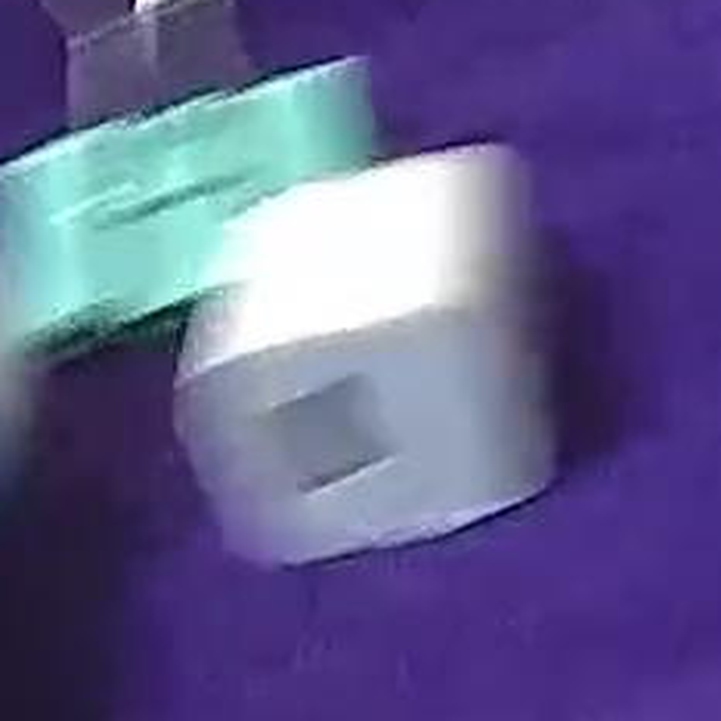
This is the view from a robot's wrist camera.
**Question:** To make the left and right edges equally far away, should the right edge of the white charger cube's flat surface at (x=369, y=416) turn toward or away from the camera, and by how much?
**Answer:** Turn it away from the camera by 5 degrees

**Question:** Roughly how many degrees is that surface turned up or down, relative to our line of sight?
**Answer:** Down by 34 degrees

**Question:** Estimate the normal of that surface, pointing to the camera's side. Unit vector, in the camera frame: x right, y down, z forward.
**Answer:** x=-0.08, y=0.53, z=-0.85

